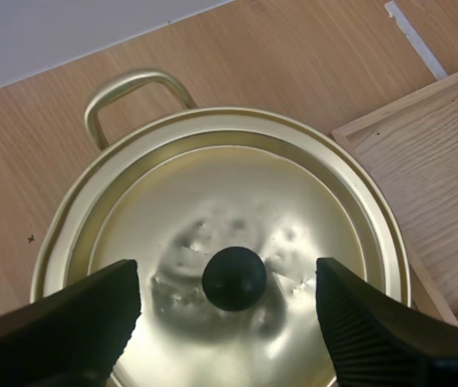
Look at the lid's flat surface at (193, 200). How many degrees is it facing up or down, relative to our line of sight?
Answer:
16 degrees up
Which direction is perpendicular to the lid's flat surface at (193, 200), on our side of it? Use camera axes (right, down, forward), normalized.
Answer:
x=0.01, y=-0.29, z=-0.96
